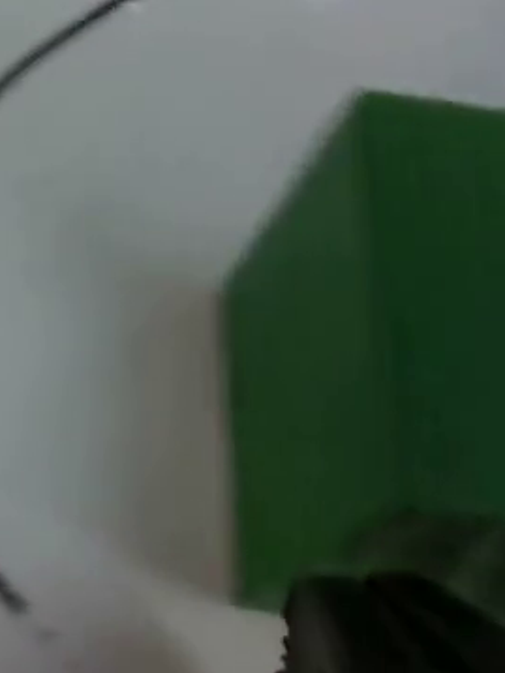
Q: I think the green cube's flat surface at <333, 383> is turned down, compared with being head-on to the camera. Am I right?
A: Nope.
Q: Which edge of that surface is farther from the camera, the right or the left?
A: Left.
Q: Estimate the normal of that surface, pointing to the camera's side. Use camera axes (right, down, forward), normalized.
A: [-0.95, -0.09, -0.31]
